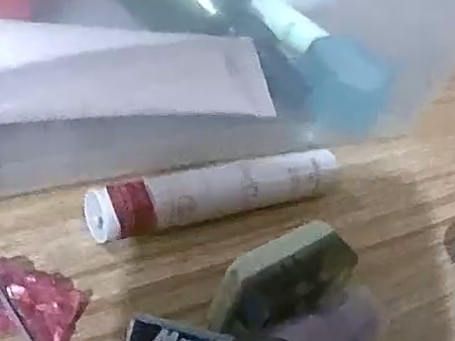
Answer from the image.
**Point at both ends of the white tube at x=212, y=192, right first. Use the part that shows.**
x=338, y=168 and x=85, y=217

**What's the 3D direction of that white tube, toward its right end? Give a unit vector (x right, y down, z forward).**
[0.83, -0.15, 0.54]

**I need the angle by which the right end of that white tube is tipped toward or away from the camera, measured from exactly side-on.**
32° away

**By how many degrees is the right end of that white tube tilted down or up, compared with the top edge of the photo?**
11° up

